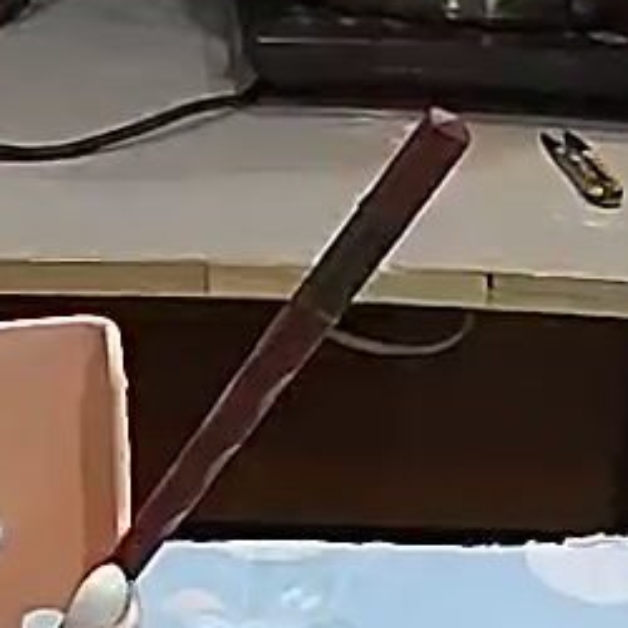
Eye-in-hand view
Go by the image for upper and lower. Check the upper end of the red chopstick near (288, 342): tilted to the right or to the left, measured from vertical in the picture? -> Right.
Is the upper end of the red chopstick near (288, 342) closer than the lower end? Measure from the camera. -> Yes.
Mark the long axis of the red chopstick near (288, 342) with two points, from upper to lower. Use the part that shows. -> (457, 116) and (120, 570)
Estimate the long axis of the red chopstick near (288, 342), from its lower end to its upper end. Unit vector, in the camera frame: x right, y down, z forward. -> (0.53, -0.71, -0.46)
